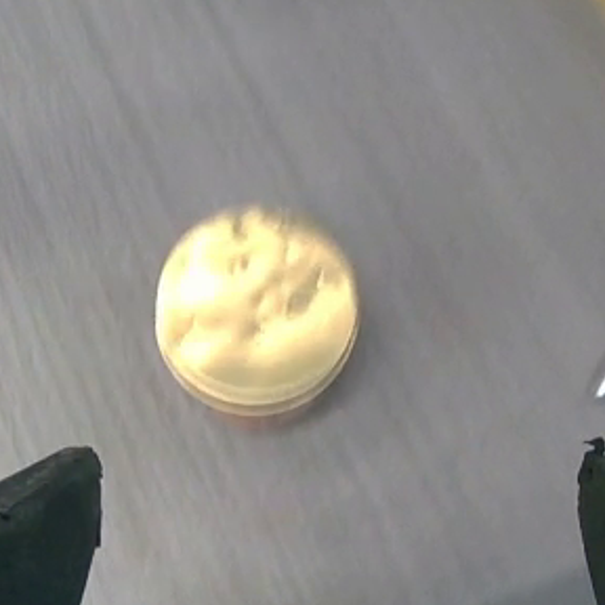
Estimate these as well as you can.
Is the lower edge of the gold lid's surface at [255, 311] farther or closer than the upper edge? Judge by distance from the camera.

closer

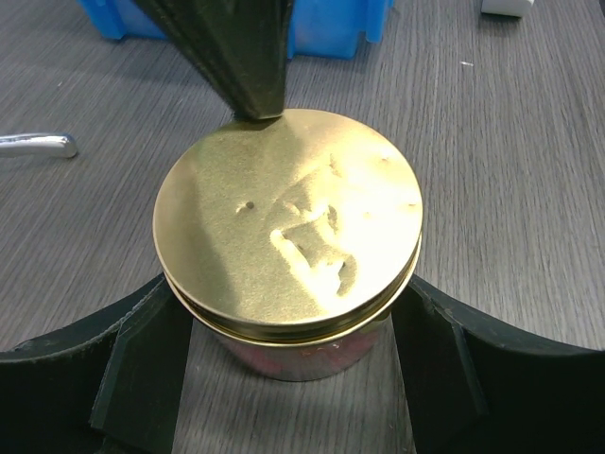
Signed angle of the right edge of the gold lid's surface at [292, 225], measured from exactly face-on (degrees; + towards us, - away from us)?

6

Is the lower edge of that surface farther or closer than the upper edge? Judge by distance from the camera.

closer

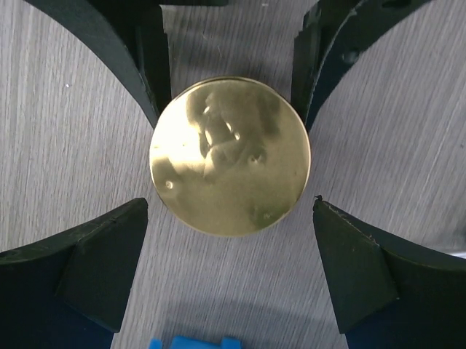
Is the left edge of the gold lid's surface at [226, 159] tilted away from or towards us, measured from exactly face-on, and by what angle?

2 deg towards

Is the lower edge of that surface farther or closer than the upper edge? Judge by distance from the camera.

farther

